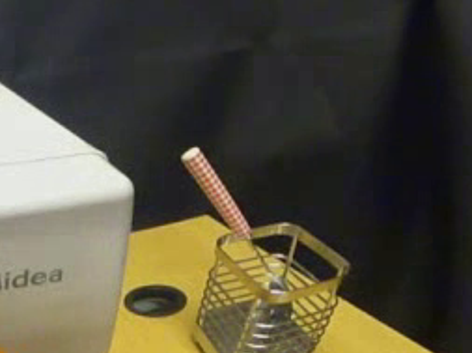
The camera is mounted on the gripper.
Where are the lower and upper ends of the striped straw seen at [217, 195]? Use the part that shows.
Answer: [246, 239] and [187, 150]
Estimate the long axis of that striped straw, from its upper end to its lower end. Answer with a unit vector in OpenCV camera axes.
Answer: (0.47, 0.74, 0.48)
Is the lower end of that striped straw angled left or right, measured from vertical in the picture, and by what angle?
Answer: Right by 34 deg.
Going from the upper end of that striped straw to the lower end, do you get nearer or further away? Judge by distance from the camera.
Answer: Further away.
